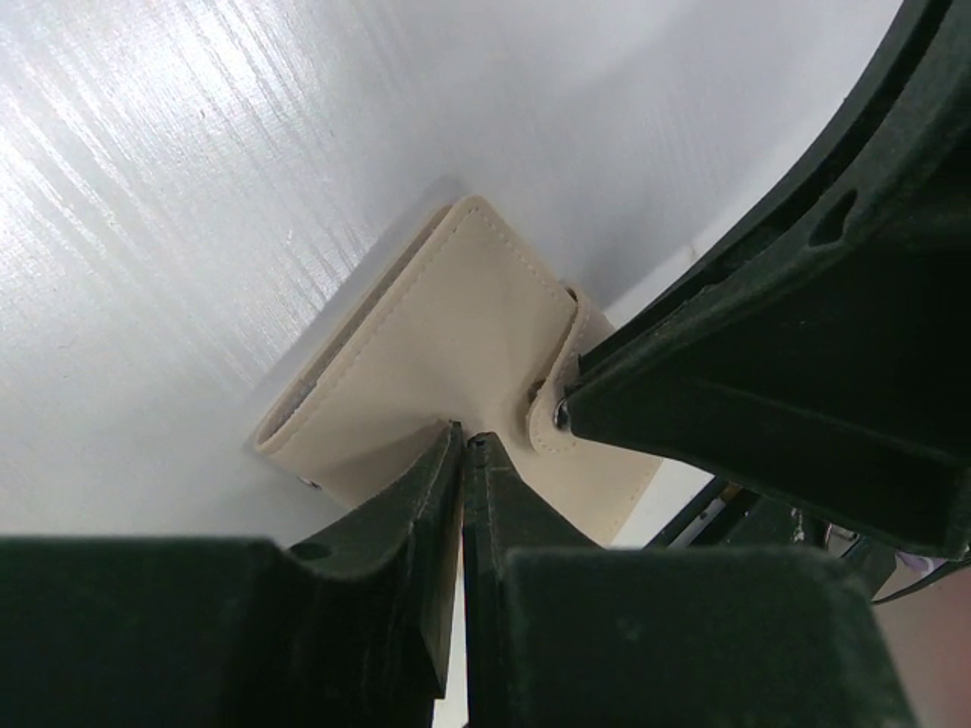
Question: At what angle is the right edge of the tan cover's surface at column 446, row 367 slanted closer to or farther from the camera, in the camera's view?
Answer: Farther by 27 deg.

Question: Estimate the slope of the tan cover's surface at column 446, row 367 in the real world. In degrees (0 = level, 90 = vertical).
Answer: 1 deg.

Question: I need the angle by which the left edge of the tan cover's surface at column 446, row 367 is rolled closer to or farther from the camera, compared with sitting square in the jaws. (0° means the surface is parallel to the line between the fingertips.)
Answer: Closer by 30 deg.

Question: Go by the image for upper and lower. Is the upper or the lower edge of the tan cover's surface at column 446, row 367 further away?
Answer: Lower.

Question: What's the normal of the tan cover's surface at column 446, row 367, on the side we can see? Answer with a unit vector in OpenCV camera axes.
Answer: (0.50, 0.19, -0.85)

